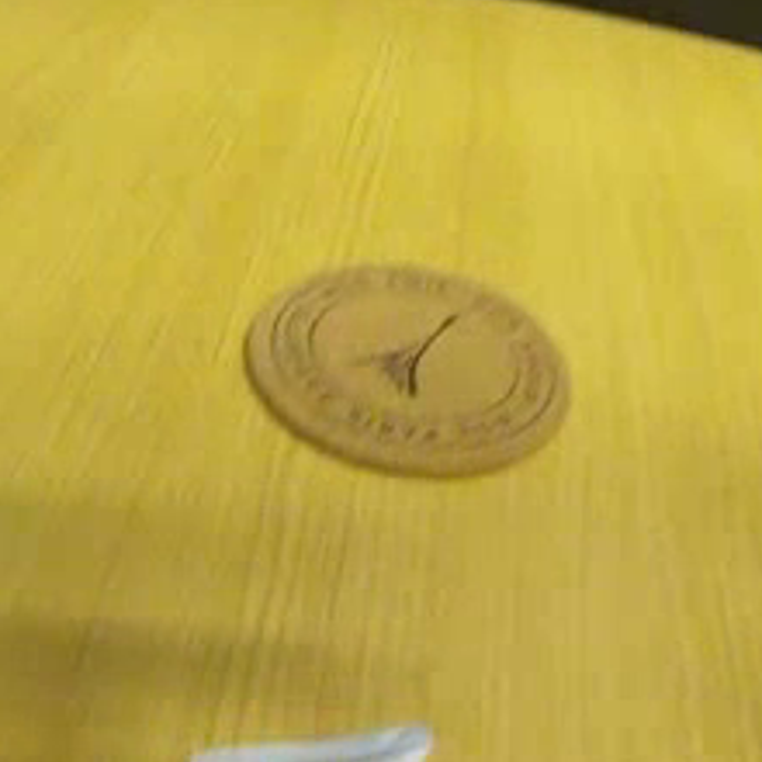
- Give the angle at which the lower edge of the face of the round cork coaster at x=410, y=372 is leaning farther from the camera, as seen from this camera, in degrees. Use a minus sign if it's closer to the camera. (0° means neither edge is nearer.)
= -45
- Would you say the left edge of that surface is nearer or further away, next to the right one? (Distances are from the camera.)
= nearer
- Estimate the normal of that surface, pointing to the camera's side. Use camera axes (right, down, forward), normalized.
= [0.18, -0.69, -0.71]
